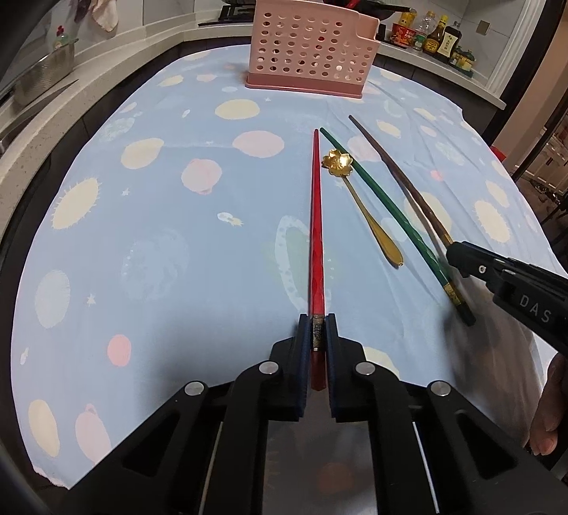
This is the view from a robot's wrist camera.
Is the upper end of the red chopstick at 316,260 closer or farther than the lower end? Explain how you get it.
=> Ends: upper 316,129; lower 317,390
Axis, lower to upper (right, down, forward): x=0.07, y=-0.83, z=0.56
Result: Farther
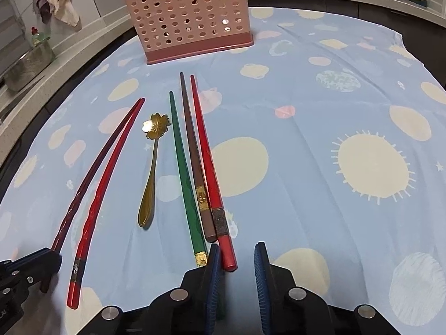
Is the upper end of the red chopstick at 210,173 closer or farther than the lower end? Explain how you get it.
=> Ends: upper 191,75; lower 231,271
Axis, lower to upper (right, down, forward): x=-0.19, y=-0.72, z=0.67
Result: Farther
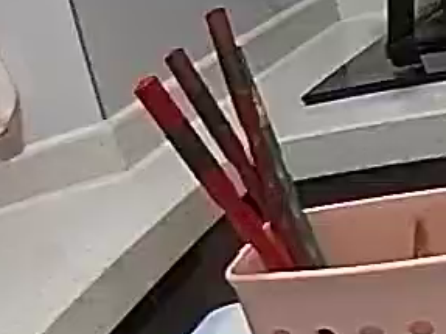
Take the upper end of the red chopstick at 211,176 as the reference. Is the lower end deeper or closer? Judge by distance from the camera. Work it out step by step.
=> Ends: lower 285,272; upper 139,79
Axis, upper to lower (right, down, forward): x=0.57, y=0.74, z=0.35
Result: Deeper
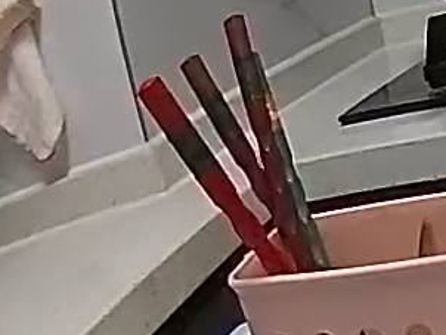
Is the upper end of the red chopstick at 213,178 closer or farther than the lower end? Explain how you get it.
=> Ends: upper 145,79; lower 284,277
Axis, lower to upper (right, down, forward): x=-0.56, y=-0.75, z=-0.34
Result: Closer
